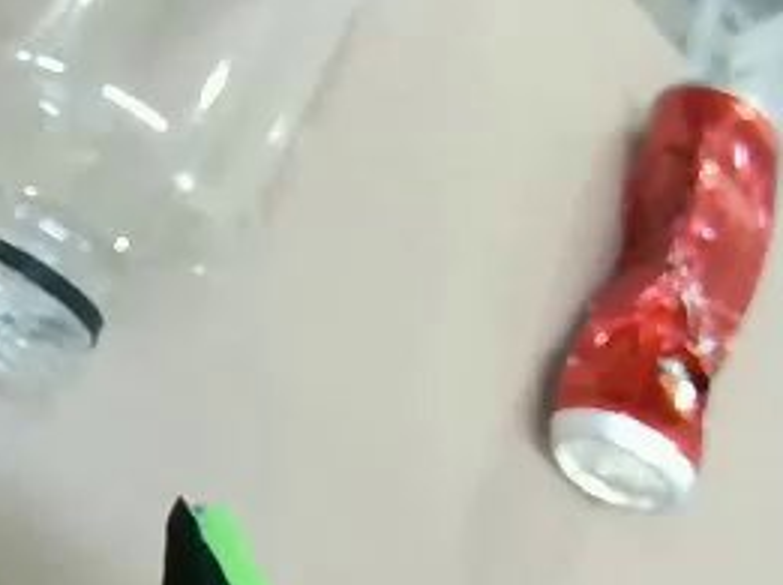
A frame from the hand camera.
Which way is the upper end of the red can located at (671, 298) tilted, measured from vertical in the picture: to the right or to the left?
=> to the right
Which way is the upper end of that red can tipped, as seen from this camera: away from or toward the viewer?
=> away from the viewer
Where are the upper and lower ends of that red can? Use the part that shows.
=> (731, 91) and (592, 498)
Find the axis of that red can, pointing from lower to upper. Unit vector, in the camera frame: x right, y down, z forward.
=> (0.43, -0.83, 0.36)
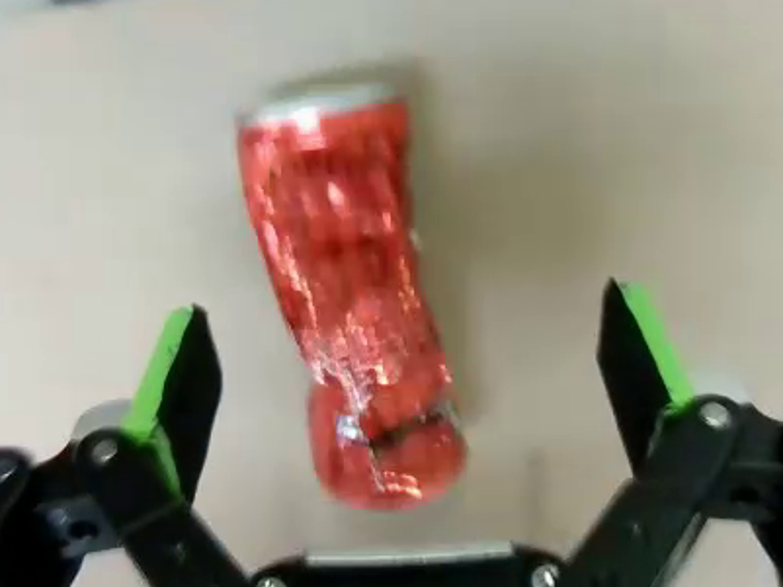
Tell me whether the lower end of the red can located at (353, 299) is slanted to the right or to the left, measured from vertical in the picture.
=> to the right
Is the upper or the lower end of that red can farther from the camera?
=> the lower end
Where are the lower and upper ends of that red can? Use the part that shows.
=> (410, 505) and (301, 92)
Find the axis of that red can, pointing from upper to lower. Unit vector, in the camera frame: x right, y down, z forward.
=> (0.22, 0.90, 0.37)
